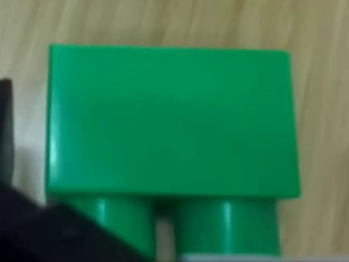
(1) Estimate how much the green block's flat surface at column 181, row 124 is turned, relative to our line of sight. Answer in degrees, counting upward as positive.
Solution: 8
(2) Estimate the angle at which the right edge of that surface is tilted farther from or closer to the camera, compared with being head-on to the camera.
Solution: 8° farther
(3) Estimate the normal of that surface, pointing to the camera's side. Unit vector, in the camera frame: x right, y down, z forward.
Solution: x=0.13, y=-0.13, z=-0.98
